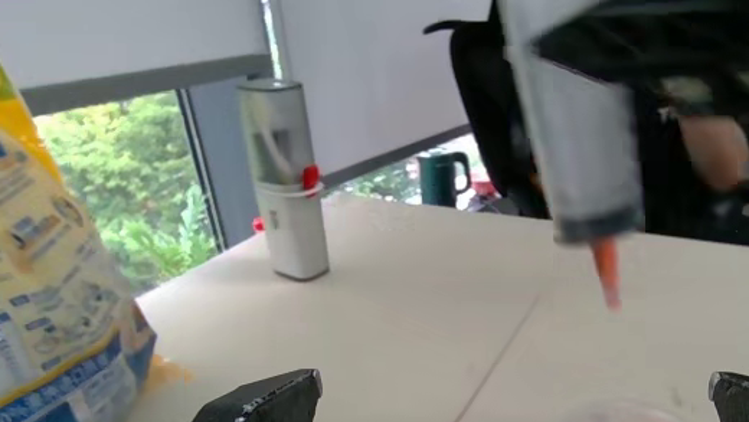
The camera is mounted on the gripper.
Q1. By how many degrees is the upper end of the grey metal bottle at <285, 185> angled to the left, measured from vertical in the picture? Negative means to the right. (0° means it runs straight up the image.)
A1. 12

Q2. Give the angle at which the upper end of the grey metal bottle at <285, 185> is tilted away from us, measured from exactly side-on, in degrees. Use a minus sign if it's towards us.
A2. -6

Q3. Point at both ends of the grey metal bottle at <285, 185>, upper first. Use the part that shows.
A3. <263, 79> and <305, 281>

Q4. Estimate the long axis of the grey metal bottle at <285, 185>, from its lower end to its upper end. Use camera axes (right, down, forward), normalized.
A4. [-0.14, -0.98, -0.16]

